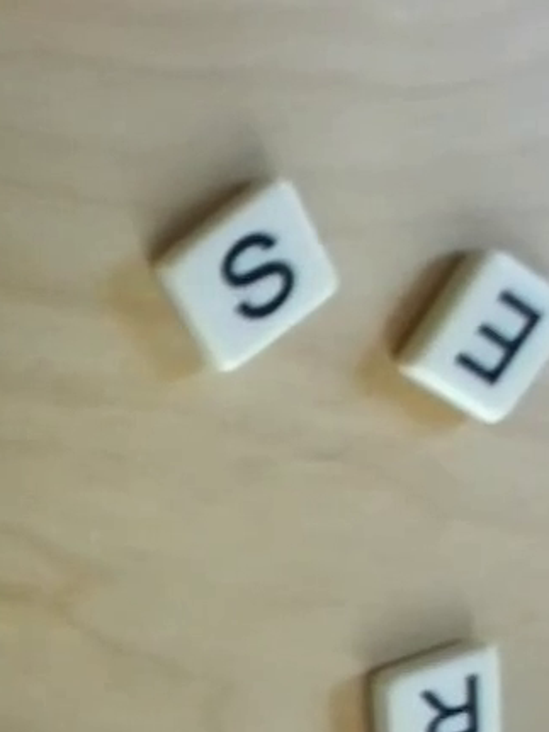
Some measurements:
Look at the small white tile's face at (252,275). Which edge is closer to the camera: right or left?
the left edge
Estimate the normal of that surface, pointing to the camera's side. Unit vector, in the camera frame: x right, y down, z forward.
x=0.58, y=0.17, z=-0.80
